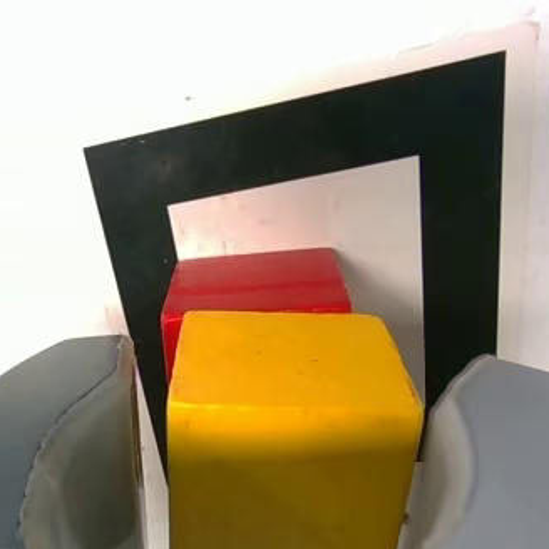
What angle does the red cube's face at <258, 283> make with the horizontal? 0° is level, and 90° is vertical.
89°.
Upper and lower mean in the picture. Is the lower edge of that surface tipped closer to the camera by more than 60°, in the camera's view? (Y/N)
Y
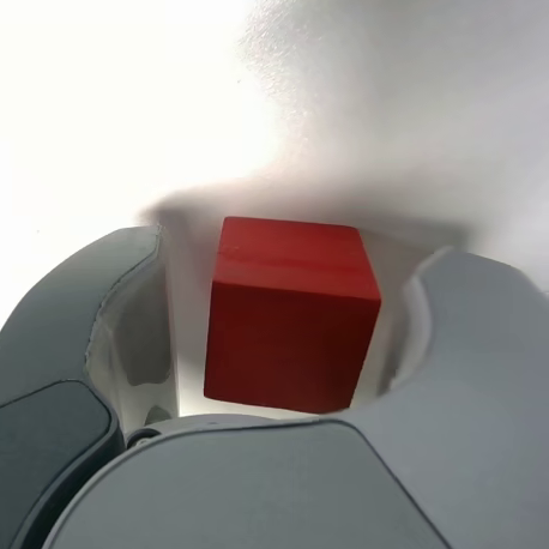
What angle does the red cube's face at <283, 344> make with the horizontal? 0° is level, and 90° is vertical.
5°.
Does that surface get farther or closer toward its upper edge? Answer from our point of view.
Closer.
